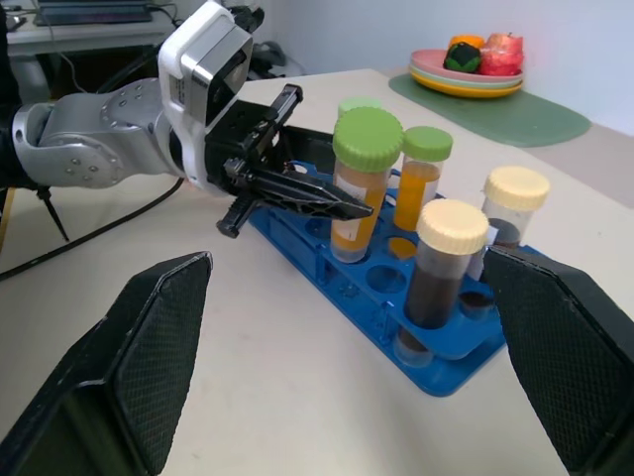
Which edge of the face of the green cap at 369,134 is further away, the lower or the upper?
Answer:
the upper edge
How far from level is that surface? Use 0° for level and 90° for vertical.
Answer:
18 deg
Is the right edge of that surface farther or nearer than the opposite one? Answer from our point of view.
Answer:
farther
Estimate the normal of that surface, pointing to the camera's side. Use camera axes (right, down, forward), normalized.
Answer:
(0.11, -0.56, -0.82)
